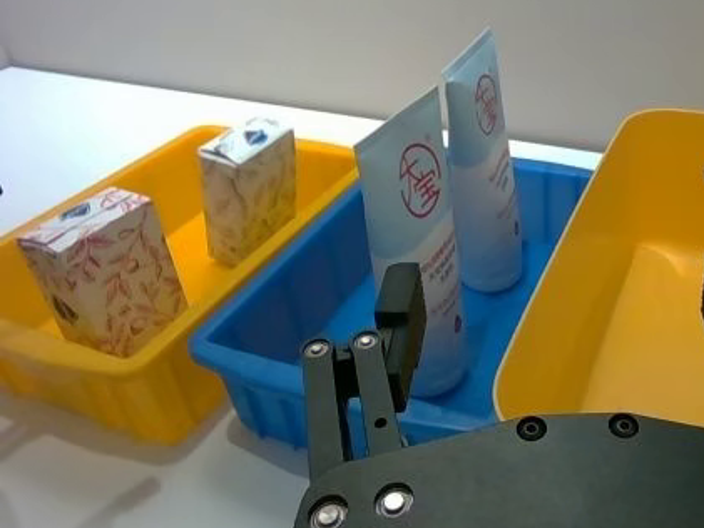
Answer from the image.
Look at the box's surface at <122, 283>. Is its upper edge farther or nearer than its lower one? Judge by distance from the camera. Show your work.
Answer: Normal (right, down, forward): [0.78, 0.28, -0.55]
Result: Nearer
